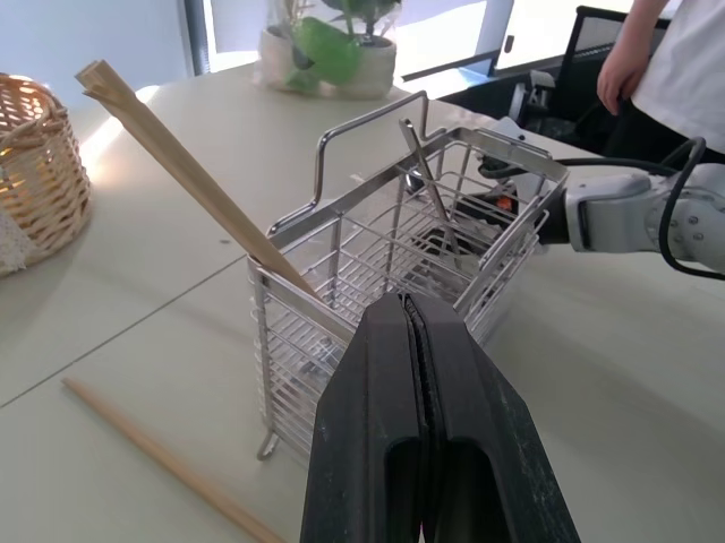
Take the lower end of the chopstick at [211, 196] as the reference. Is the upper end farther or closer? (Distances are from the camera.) Closer
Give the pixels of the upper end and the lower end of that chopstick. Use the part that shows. [87, 66] and [313, 301]
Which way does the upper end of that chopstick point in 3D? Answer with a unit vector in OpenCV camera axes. [-0.51, -0.63, -0.59]
